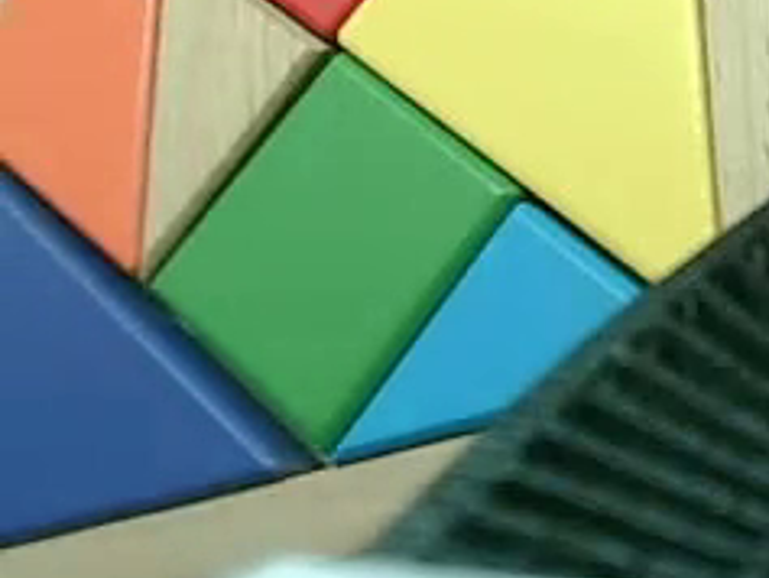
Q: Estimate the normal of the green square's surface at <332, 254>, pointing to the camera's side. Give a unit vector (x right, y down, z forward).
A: [-0.59, -0.18, -0.79]
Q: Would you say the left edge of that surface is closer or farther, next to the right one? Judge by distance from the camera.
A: Farther.
